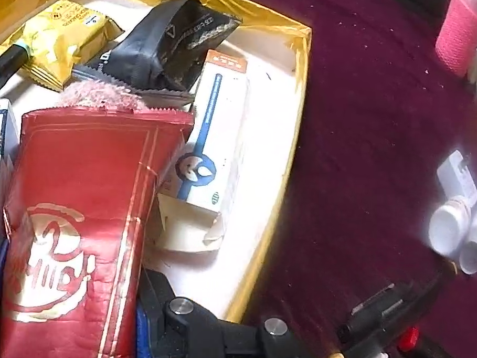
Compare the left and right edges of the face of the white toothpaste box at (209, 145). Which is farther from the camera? right
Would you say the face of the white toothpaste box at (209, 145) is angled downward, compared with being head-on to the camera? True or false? false
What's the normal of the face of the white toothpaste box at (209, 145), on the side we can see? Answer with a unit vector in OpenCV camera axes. [0.38, -0.55, -0.74]
